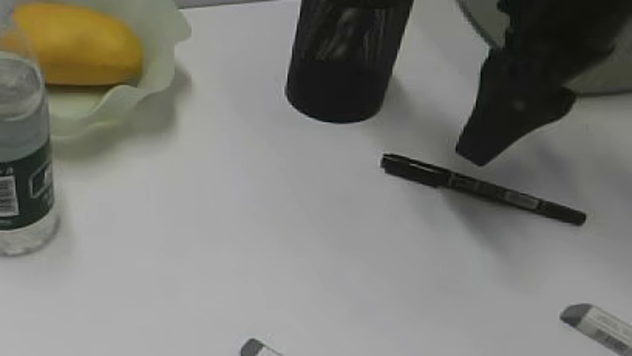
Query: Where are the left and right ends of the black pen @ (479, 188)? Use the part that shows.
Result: (381, 160) and (585, 220)
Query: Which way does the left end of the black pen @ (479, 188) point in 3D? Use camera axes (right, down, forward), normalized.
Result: x=-0.95, y=-0.31, z=0.09
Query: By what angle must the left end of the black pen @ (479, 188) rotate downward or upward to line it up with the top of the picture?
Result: turn it 16° down
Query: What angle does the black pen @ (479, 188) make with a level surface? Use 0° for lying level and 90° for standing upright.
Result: 1°
